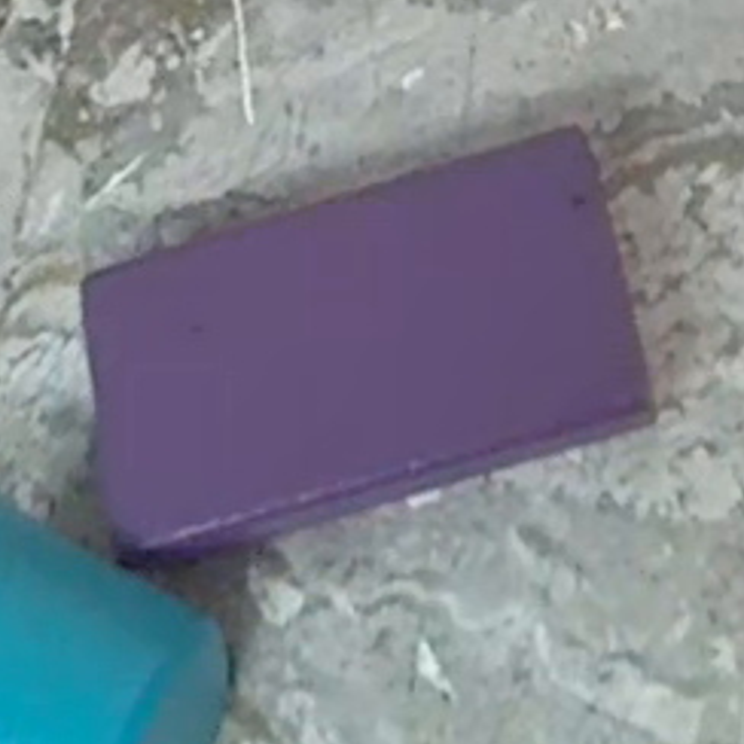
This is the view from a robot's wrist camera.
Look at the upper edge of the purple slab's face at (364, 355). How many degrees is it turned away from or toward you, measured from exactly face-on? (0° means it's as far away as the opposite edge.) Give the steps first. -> Normal (right, down, forward): [-0.24, -0.12, -0.96]
Result: 8 deg away
